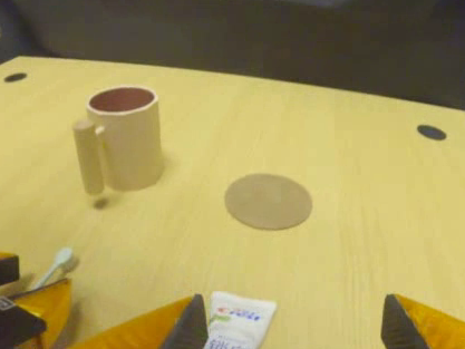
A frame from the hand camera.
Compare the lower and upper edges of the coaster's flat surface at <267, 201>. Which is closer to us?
lower
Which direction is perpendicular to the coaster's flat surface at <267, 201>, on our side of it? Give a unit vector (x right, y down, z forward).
[0.05, -0.77, -0.63]
